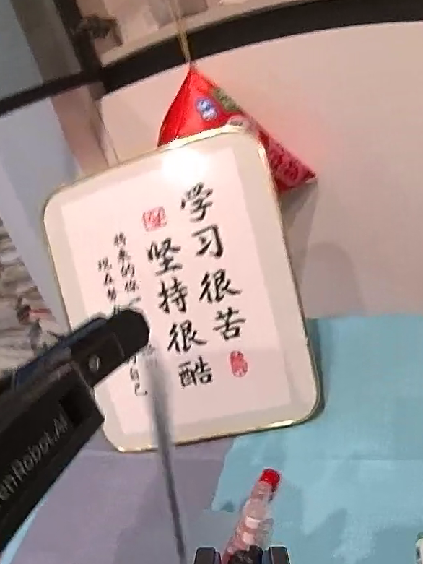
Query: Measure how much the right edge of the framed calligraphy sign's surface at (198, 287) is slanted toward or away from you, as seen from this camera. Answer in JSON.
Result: {"direction": "toward", "degrees": 14}
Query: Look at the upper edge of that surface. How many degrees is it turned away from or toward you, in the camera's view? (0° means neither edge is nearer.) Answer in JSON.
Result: {"direction": "toward", "degrees": 3}
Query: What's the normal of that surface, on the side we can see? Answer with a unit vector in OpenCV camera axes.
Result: x=-0.21, y=0.03, z=-0.98
